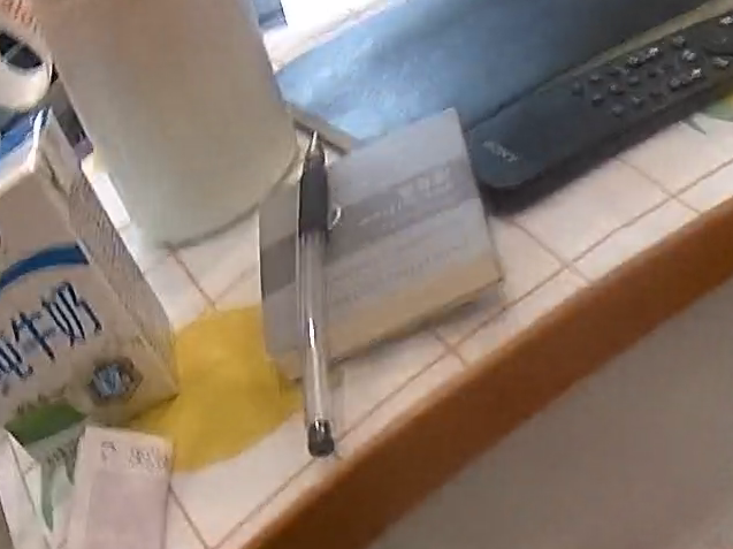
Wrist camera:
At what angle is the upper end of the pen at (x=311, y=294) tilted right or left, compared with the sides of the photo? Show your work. Ends: upper (x=314, y=132); lower (x=321, y=457)
Result: 1° left.
